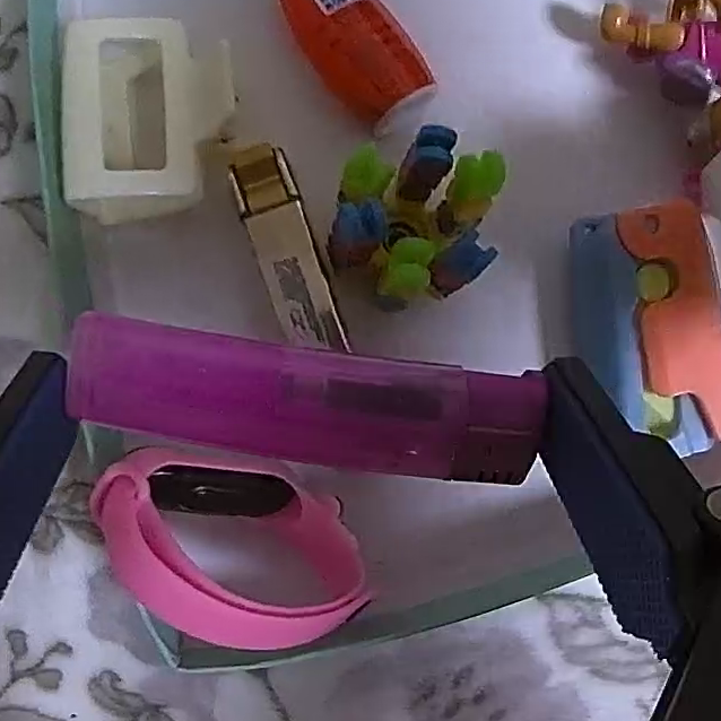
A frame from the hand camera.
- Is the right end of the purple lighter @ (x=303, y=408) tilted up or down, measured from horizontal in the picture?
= Down
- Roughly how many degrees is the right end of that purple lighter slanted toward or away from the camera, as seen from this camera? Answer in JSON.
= {"direction": "away", "degrees": 4}
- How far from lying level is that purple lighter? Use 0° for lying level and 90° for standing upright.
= 3 deg
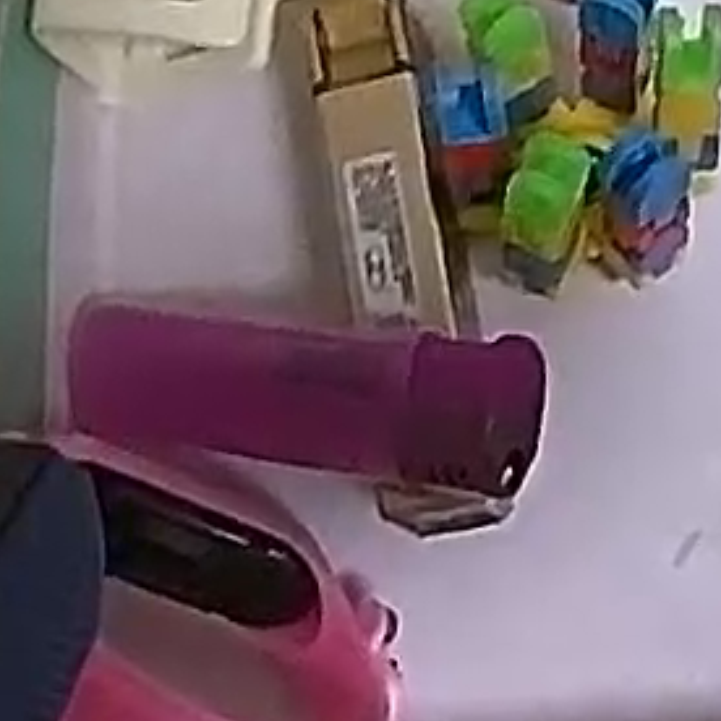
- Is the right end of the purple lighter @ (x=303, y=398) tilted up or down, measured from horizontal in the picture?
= Down
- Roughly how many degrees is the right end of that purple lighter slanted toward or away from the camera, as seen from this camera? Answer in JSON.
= {"direction": "toward", "degrees": 42}
